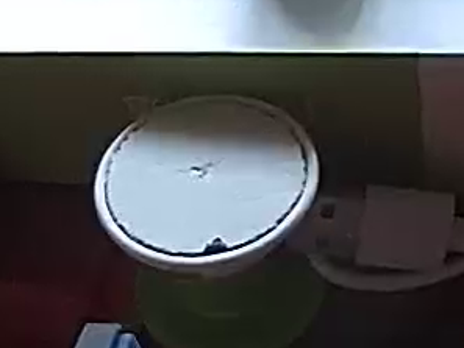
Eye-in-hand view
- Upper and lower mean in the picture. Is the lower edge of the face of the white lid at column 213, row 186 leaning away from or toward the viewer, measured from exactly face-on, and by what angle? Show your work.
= Normal (right, down, forward): [-0.14, -0.64, -0.76]
Result: Toward by 40°.
